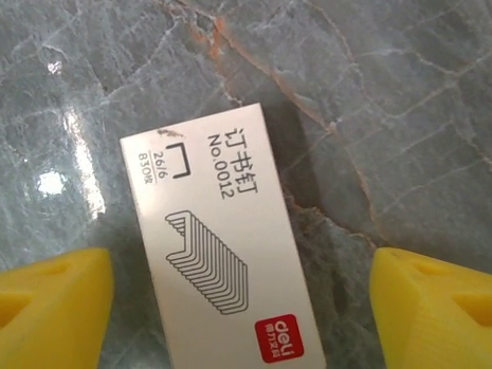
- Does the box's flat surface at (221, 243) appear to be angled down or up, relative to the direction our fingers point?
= Up
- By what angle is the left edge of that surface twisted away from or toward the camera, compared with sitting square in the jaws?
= 4° away
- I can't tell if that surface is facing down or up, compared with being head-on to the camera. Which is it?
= Down
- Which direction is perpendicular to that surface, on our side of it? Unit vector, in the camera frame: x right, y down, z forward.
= x=-0.07, y=0.15, z=-0.99
